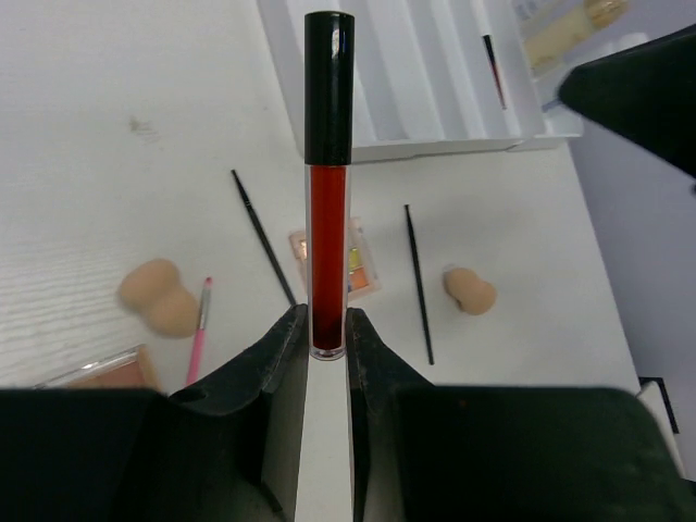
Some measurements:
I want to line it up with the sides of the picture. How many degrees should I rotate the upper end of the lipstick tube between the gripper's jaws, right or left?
Turn it 1 degree left
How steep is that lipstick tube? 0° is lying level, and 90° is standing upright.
29 degrees
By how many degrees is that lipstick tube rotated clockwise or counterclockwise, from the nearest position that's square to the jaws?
1 degree clockwise
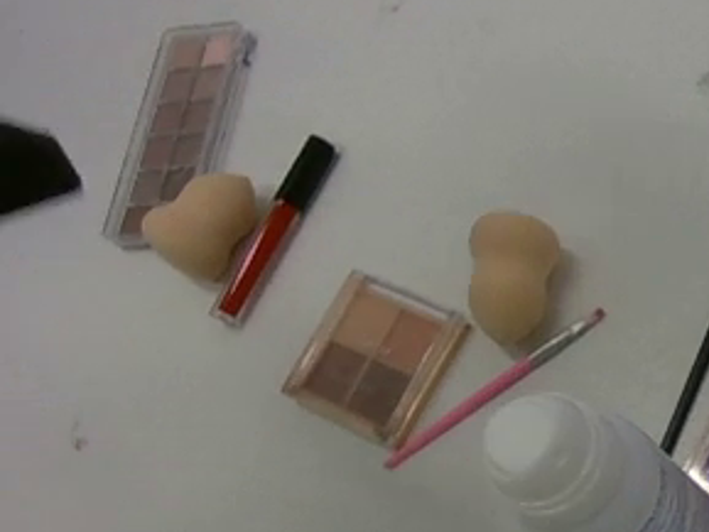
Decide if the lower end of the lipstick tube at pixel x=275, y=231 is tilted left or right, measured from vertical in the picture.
Left
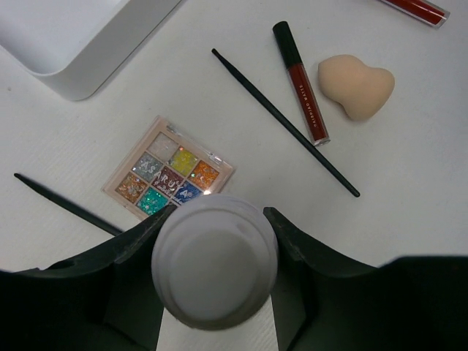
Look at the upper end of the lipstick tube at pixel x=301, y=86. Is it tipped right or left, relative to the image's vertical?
Left
